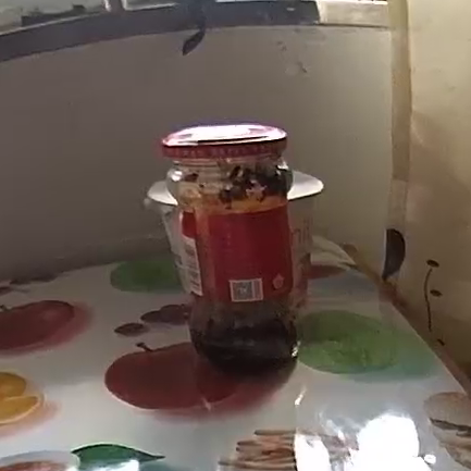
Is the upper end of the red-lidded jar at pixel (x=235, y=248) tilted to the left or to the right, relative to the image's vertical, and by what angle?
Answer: 4° left.
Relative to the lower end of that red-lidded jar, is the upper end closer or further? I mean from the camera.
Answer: Closer.
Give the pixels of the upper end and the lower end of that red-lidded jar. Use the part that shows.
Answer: (x=224, y=124) and (x=241, y=374)
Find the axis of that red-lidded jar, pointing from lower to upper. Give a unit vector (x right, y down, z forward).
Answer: (-0.04, -0.96, -0.29)
